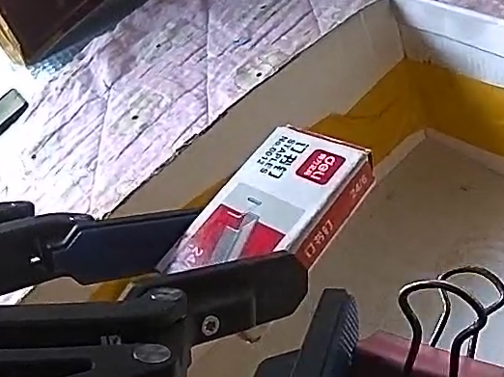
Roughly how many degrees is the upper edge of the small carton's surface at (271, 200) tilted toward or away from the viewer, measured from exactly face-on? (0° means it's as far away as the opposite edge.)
41 degrees away
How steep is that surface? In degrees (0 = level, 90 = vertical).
2 degrees
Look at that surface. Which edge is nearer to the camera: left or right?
right
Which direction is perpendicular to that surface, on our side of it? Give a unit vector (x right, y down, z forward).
[-0.35, -0.64, -0.69]
